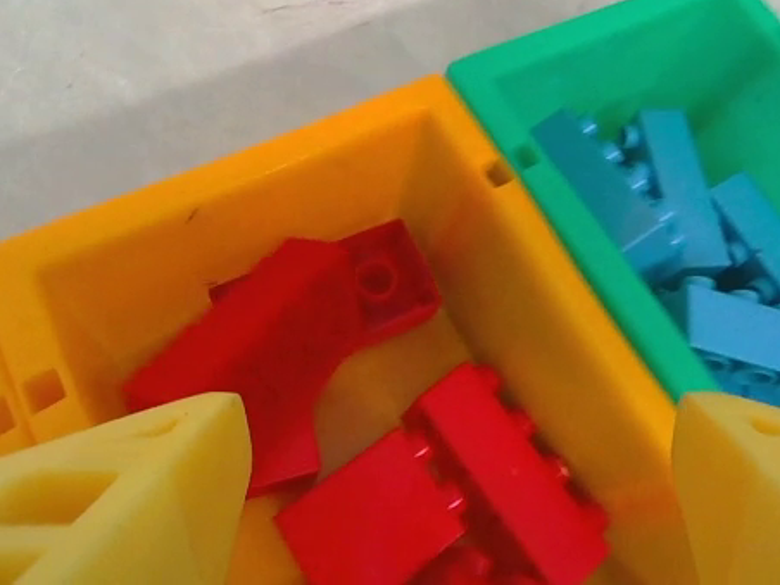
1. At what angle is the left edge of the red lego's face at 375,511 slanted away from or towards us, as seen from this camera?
towards by 6 degrees
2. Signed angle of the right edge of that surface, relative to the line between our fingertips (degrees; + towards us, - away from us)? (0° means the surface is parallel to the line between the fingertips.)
-13
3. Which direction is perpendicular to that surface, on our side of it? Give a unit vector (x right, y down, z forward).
[0.13, -0.34, -0.93]
